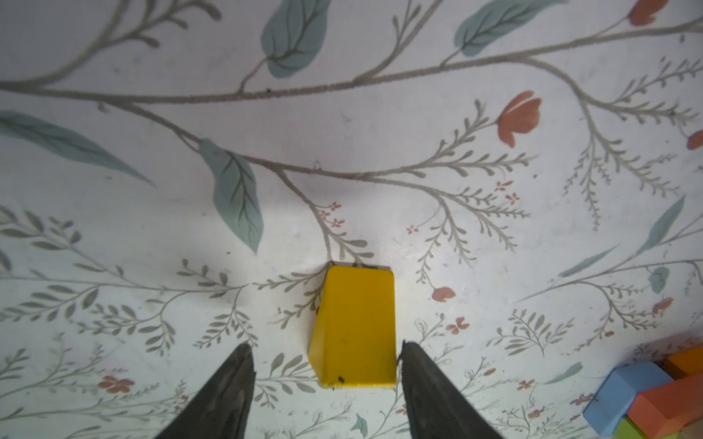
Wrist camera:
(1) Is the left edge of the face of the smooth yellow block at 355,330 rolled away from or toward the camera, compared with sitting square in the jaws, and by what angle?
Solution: 9° toward the camera.
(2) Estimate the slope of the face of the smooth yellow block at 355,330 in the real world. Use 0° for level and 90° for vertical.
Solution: 50°.
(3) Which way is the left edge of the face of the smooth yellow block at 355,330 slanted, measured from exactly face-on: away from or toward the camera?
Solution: Toward the camera.
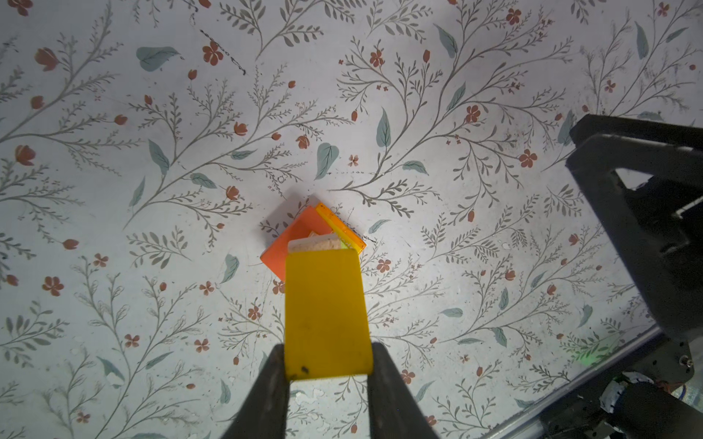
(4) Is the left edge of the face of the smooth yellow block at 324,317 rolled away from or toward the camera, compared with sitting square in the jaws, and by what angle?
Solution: 3° away from the camera.
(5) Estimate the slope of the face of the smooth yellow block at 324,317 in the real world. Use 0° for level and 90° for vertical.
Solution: 39°.
